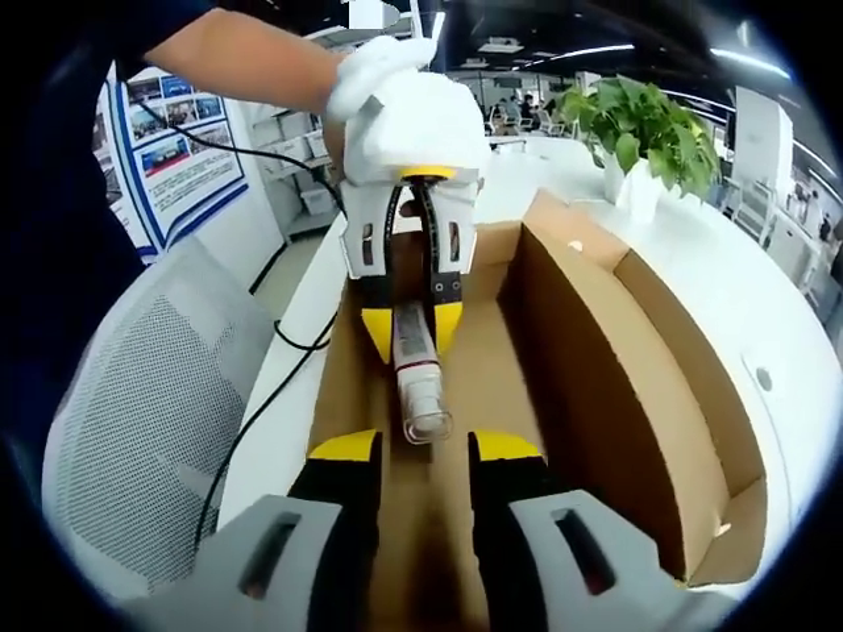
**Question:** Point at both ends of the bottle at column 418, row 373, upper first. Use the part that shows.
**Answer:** column 407, row 303 and column 430, row 443

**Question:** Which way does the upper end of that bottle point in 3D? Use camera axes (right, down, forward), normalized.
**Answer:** (-0.13, -0.64, 0.75)

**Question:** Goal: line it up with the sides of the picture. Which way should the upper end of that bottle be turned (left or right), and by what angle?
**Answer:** turn it right by 9 degrees

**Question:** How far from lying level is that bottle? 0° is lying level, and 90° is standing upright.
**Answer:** 1 degree

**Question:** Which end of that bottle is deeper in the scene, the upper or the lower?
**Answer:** the upper end

